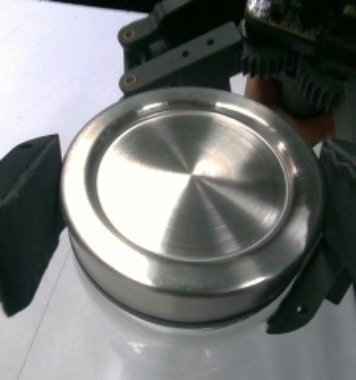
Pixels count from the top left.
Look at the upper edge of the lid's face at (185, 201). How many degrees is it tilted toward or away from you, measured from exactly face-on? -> away by 29°
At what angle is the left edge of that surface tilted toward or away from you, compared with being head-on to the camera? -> toward by 4°
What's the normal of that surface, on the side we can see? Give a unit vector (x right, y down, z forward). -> (0.04, -0.51, -0.86)
